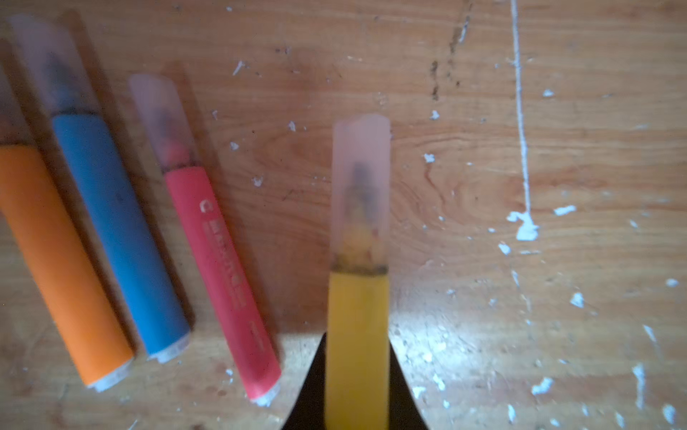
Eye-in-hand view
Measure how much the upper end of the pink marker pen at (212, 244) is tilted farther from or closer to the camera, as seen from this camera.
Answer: closer to the camera by 2°
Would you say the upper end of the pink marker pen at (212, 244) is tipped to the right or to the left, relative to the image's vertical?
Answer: to the left
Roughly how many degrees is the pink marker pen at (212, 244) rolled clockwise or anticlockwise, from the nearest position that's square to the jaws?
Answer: anticlockwise by 21°
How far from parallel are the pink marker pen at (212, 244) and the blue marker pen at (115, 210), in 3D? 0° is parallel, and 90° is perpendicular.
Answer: 1°
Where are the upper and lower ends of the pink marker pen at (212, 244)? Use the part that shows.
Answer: (147, 73) and (272, 402)
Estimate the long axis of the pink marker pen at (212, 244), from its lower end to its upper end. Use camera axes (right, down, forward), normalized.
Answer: (-0.34, -0.94, -0.10)
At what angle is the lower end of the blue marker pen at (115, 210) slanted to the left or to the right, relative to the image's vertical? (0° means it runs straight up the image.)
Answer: to the right by 21°
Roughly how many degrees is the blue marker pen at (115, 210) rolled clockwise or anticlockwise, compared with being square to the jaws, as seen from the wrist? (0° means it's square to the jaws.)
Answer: anticlockwise by 21°
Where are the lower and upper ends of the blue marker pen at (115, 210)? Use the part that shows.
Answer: (172, 358) and (42, 17)
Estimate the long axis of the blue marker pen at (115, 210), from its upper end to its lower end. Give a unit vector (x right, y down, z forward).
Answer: (0.33, 0.94, 0.08)
